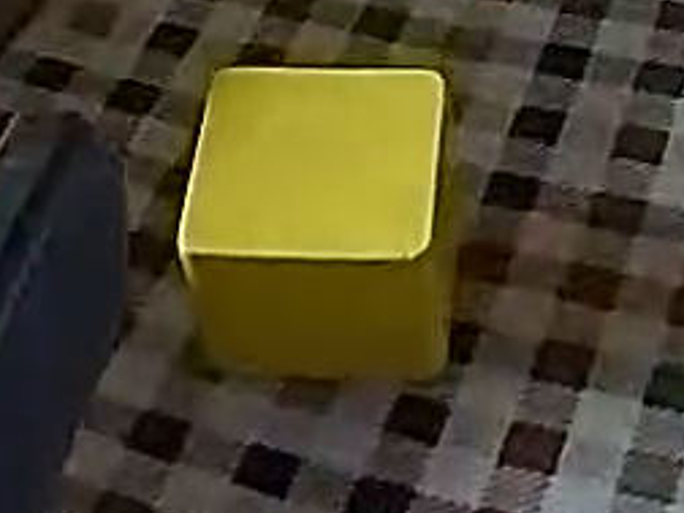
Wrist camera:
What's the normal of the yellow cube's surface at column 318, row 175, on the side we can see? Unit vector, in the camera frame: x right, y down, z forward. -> x=-0.12, y=-0.60, z=-0.79
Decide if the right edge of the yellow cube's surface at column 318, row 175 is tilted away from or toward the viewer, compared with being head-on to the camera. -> toward the viewer
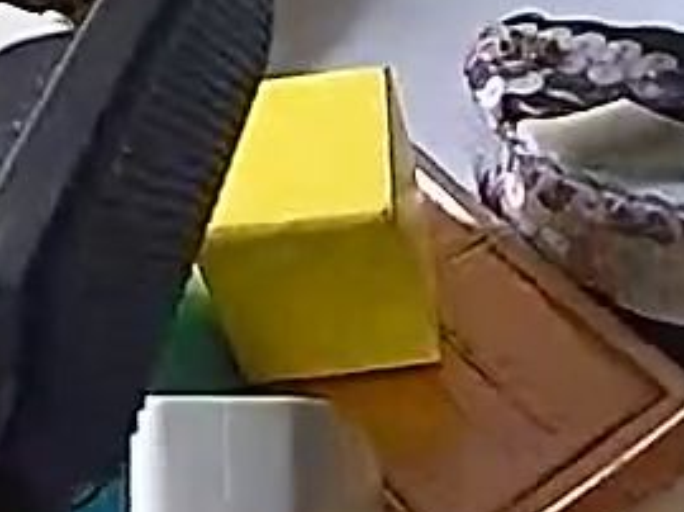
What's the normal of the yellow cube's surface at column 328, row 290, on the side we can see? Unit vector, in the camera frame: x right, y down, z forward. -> x=0.00, y=0.74, z=-0.67
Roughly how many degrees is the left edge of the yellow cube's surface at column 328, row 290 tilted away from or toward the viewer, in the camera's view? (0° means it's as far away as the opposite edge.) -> away from the viewer by 1°
